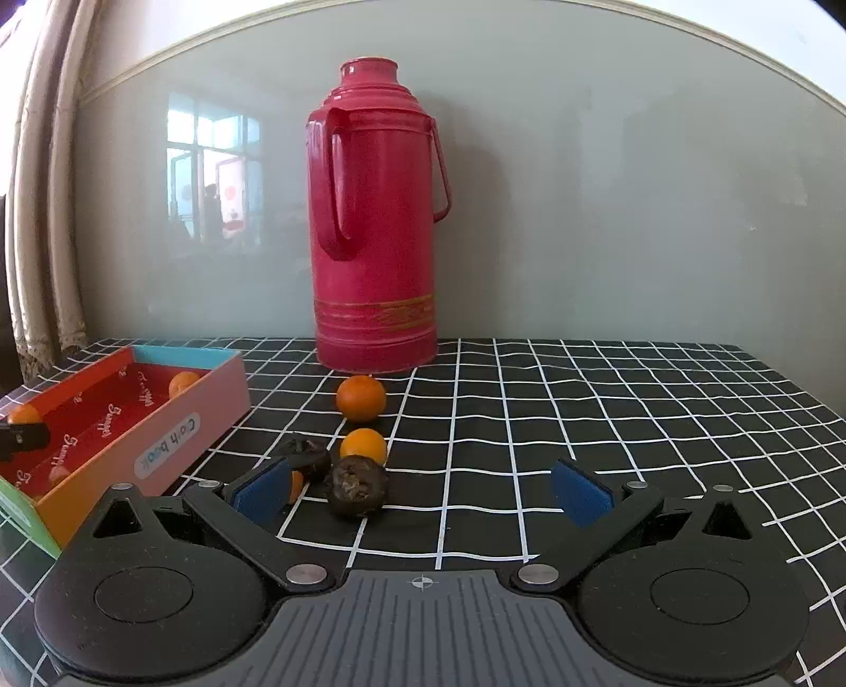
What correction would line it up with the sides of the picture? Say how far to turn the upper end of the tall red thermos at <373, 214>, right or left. 0 degrees.
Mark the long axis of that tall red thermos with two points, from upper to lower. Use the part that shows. <376, 57> and <375, 374>
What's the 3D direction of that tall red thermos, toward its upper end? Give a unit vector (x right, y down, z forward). (0.02, -0.94, -0.34)
